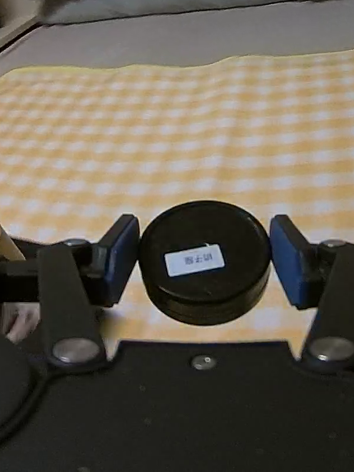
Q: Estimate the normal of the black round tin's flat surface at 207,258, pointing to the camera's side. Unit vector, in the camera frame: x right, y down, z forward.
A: [-0.16, -0.60, -0.78]
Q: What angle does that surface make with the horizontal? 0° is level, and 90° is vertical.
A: 9°.
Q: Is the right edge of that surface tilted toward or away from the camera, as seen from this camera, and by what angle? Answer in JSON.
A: {"direction": "toward", "degrees": 8}
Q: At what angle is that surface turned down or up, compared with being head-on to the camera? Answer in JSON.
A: {"direction": "up", "degrees": 34}
